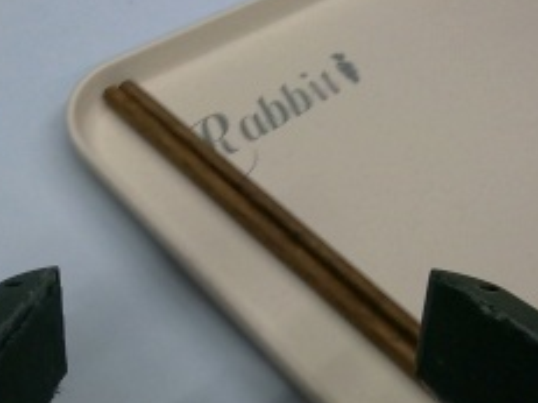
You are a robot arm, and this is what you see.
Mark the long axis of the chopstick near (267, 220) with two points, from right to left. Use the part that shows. (428, 361) and (110, 83)
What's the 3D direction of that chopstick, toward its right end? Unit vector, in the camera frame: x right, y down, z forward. x=0.72, y=0.62, z=-0.31
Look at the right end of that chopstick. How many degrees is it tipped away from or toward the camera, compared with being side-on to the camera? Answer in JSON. {"direction": "toward", "degrees": 20}
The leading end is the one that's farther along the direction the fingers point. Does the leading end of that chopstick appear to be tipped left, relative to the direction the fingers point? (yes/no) Yes
